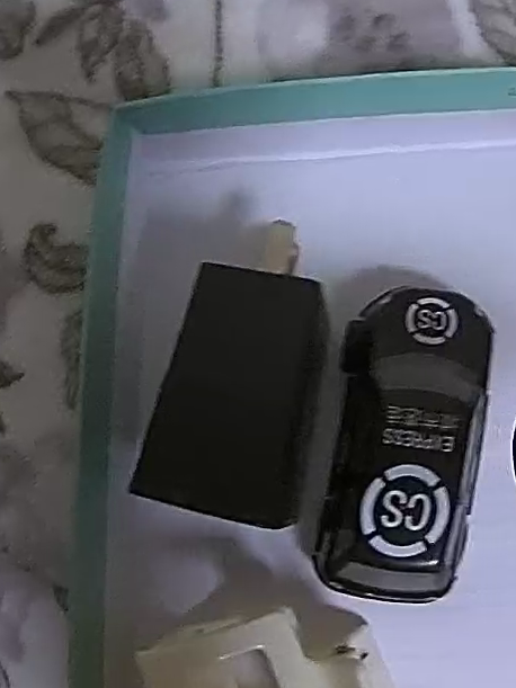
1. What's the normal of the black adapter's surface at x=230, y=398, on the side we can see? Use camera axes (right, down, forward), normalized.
x=-0.15, y=-0.23, z=-0.96
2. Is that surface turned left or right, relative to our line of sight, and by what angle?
11° left
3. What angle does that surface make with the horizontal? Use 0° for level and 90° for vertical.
4°
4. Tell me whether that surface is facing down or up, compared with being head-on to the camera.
up
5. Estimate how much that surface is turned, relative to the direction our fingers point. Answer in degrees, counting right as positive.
-15
